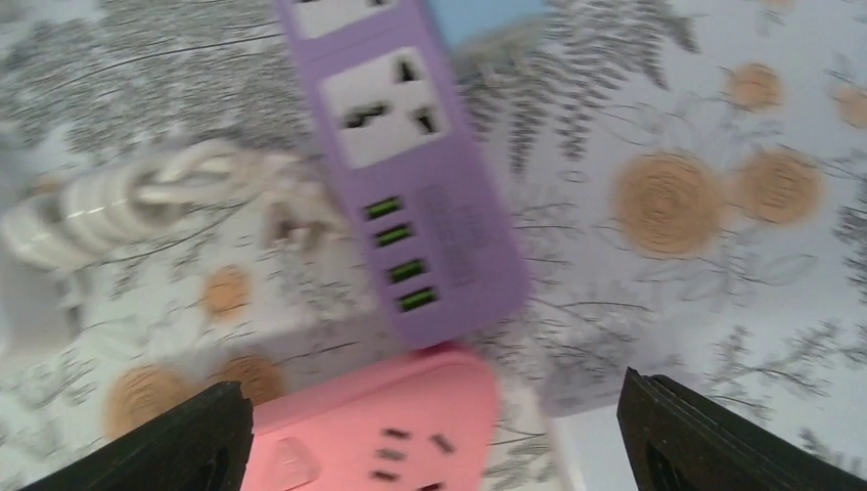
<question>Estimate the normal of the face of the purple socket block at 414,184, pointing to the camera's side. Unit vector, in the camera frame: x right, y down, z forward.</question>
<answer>[-0.08, -0.11, -0.99]</answer>
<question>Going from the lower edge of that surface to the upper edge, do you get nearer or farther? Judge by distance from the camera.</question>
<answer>Farther</answer>
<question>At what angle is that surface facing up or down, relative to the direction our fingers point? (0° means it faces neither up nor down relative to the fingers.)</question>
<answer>31° up</answer>
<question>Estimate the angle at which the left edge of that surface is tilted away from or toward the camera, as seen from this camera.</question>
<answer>7° away</answer>
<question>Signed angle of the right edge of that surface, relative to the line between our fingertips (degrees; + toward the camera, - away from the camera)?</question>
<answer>2</answer>
